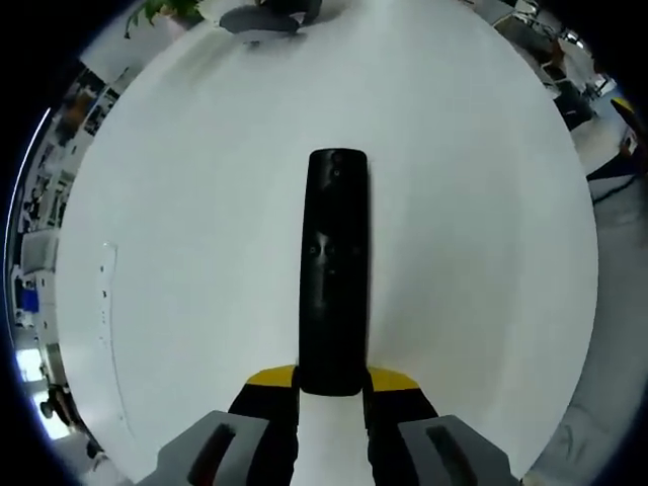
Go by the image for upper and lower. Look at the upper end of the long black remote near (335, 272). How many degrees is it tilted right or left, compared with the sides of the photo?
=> right by 2 degrees
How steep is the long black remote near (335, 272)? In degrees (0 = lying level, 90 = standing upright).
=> 1 degree
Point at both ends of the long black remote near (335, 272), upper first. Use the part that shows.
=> (339, 149) and (331, 395)
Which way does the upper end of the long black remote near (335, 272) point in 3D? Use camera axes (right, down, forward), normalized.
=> (0.04, -0.99, 0.16)
